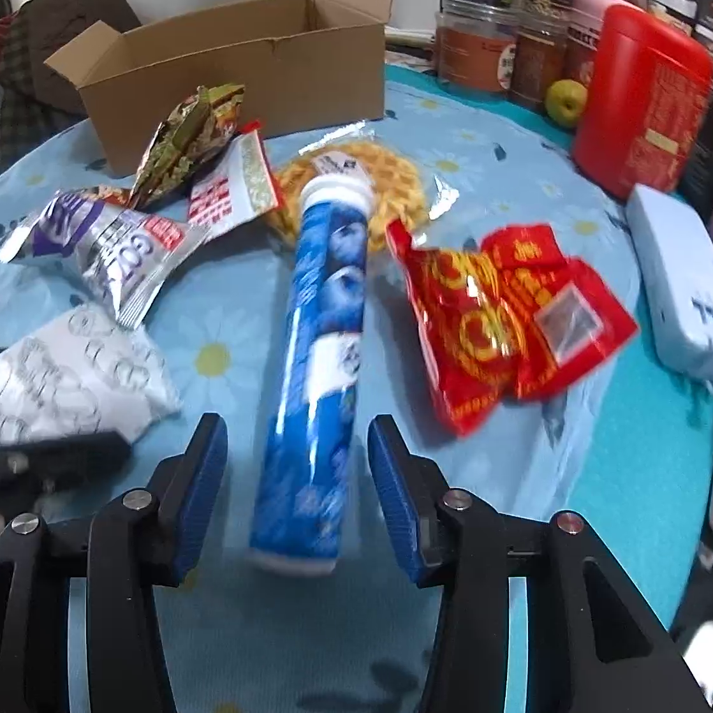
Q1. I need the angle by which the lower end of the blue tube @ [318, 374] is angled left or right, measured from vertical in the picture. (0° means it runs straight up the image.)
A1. 7 degrees left.

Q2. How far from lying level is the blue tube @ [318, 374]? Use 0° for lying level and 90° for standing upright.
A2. 10 degrees.

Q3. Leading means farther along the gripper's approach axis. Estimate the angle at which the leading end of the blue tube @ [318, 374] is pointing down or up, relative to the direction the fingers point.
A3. 48 degrees up.

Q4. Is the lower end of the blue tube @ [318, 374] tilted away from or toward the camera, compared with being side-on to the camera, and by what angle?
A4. 25 degrees toward the camera.

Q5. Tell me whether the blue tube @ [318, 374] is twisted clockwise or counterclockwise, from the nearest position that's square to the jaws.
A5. Clockwise.

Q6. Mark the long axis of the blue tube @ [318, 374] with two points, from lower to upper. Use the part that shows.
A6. [290, 573] and [342, 173]

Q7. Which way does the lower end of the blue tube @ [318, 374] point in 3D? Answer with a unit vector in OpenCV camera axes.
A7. [-0.08, 0.92, -0.38]

